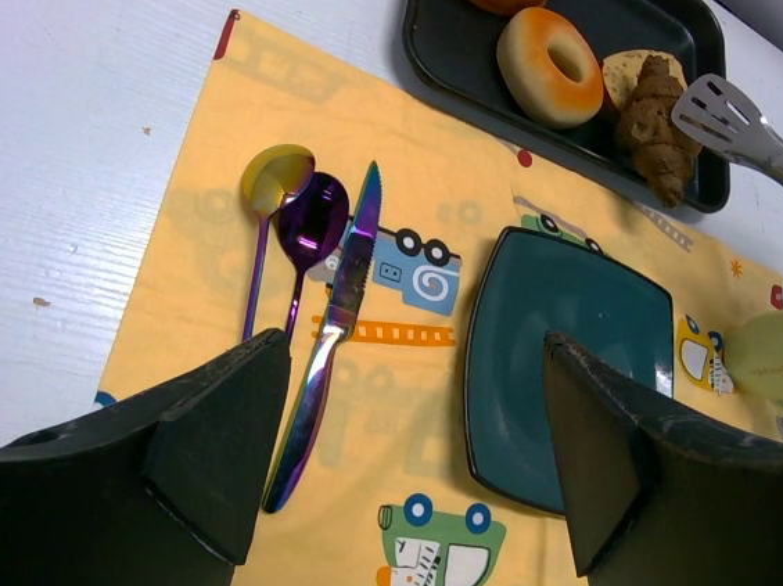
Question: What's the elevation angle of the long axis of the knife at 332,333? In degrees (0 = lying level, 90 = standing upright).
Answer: 0 degrees

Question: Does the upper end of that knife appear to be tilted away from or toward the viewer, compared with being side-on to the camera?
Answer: Away

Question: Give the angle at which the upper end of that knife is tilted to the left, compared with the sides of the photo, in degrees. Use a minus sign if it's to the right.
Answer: -17

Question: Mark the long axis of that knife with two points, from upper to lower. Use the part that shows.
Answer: 385,166 and 276,514

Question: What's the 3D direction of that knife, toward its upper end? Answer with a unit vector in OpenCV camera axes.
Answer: (0.26, -0.91, 0.32)

